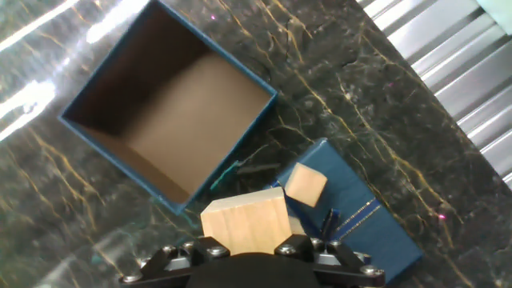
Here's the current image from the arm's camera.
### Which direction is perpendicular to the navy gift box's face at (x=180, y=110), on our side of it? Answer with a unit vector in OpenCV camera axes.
x=-0.04, y=0.03, z=-1.00

